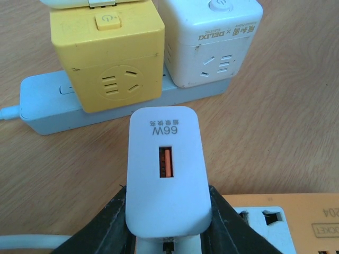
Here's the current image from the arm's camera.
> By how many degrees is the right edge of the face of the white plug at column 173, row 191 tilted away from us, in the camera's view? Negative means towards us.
3
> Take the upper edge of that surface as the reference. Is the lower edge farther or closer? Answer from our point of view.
closer
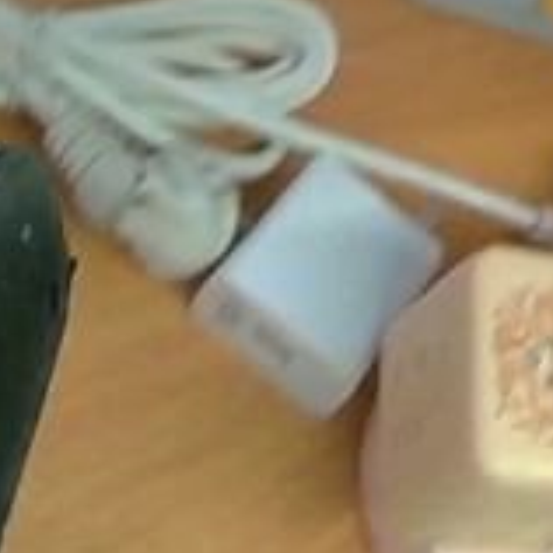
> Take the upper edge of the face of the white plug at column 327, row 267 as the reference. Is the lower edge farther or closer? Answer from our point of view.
closer
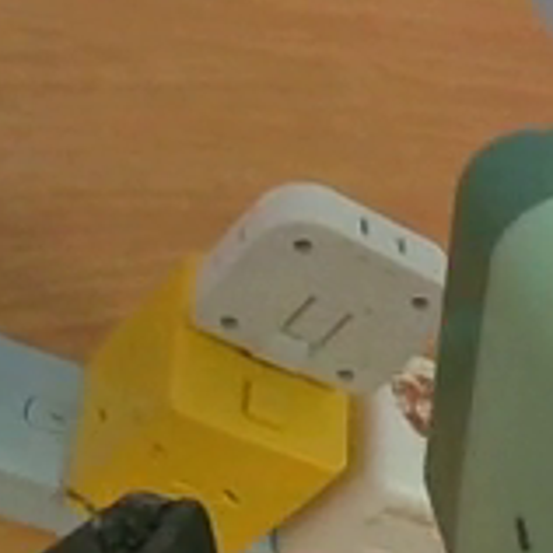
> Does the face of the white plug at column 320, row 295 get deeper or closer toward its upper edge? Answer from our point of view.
closer
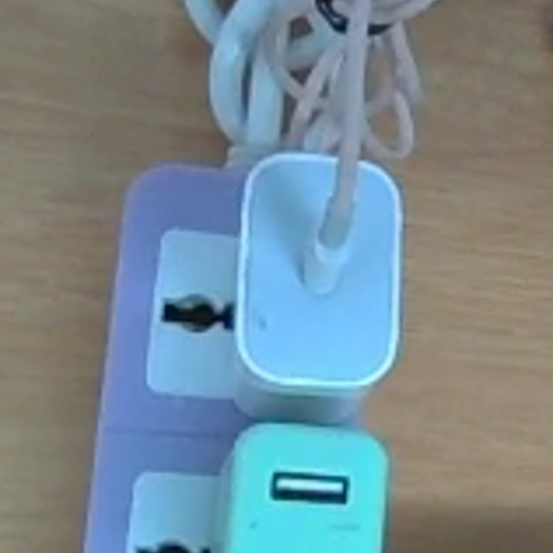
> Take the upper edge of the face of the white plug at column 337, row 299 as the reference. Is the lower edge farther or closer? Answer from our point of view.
closer
